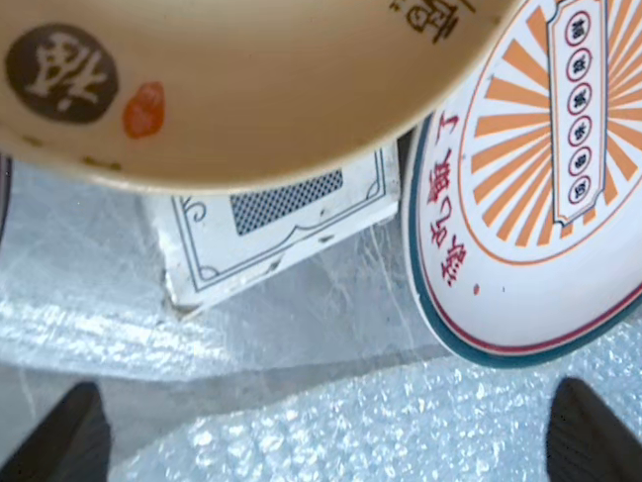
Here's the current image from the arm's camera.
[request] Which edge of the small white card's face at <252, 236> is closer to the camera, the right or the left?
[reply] the left edge
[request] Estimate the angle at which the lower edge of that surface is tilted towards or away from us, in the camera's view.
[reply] away from us by 34 degrees
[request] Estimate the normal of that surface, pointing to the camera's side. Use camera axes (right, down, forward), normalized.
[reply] (0.47, 0.52, -0.71)
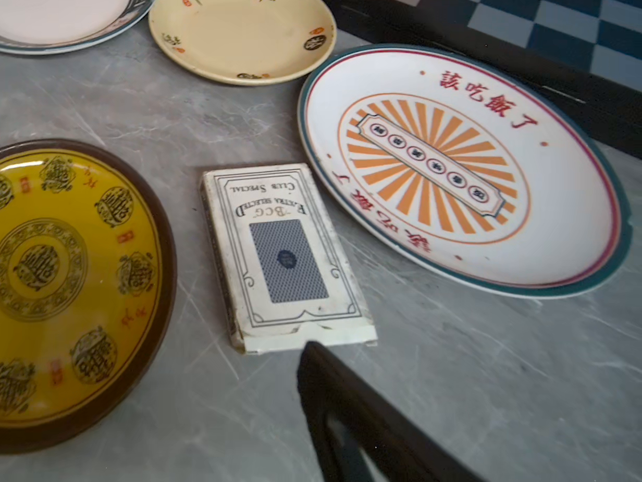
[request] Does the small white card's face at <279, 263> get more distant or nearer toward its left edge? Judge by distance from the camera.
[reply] nearer
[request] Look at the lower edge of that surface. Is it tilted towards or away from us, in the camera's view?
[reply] towards us
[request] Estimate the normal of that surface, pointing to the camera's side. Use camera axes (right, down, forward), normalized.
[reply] (0.40, -0.41, -0.82)
